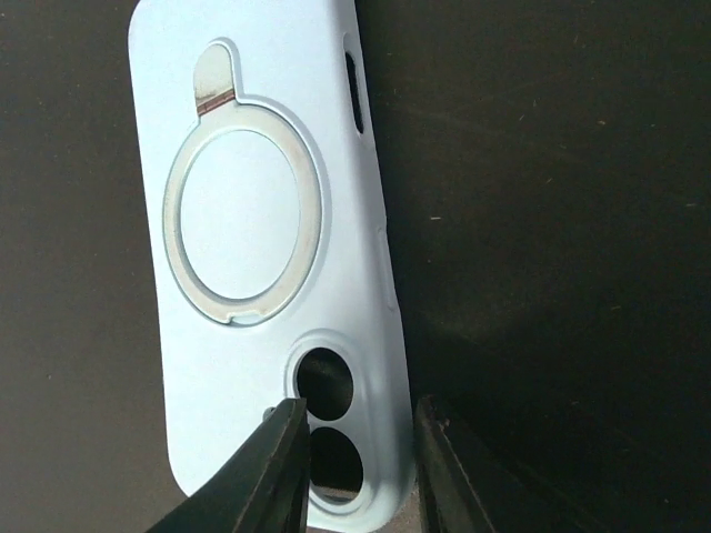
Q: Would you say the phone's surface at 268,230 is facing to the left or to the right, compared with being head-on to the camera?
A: To the left.
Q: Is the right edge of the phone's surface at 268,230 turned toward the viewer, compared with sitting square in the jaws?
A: Yep.
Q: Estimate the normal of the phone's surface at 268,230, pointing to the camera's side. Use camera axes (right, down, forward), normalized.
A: [-0.49, 0.03, -0.87]
